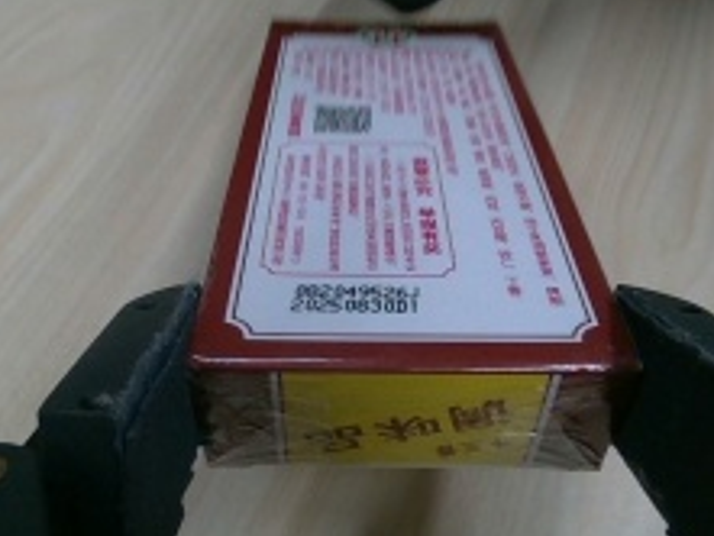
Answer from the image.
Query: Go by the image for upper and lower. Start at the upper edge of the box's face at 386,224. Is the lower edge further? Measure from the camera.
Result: No
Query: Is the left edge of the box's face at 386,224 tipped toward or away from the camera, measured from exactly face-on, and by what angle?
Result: 3 degrees toward the camera
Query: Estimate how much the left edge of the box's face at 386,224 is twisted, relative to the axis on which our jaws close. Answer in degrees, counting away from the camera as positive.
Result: 0
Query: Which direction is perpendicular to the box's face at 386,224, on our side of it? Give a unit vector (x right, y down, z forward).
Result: x=0.00, y=-0.79, z=-0.62
